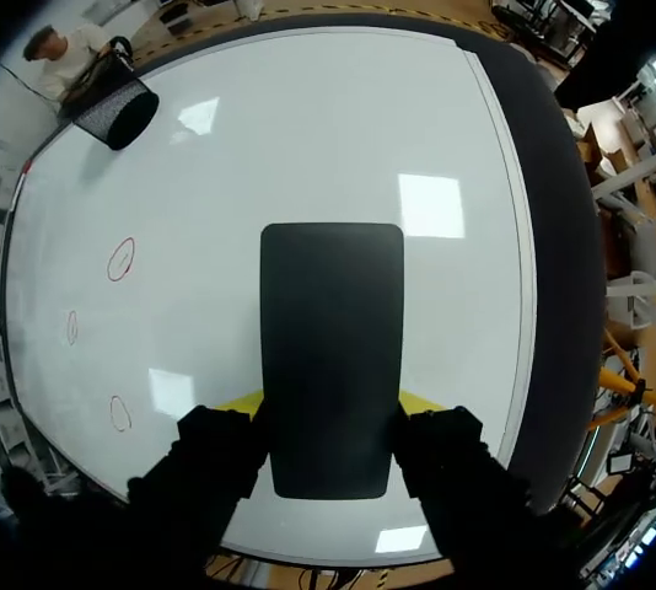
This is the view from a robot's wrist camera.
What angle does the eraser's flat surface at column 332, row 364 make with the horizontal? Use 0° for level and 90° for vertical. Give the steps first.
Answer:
Normal (right, down, forward): (-0.02, 0.04, -1.00)
Up: (-0.06, -0.02, -1.00)
Result: 4 degrees
